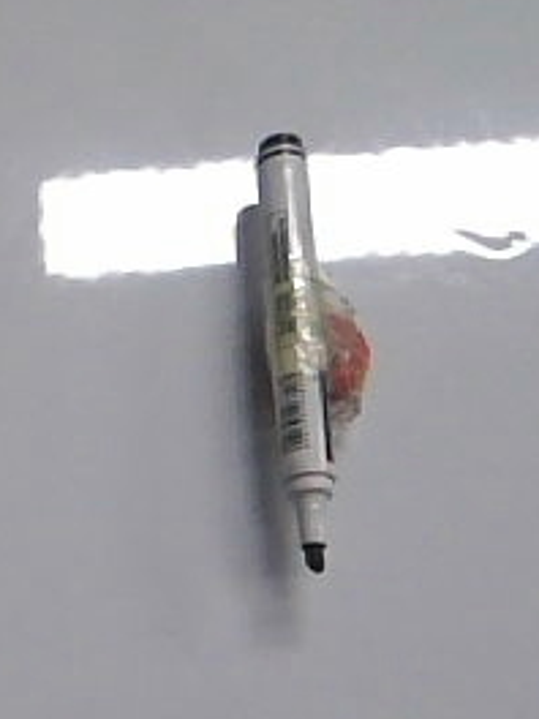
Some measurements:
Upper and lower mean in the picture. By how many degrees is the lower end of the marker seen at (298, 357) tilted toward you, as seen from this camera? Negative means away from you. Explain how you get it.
Ends: lower (319, 570); upper (277, 134)
Axis, upper to lower (right, down, forward): [0.10, 0.88, -0.46]
Result: 28

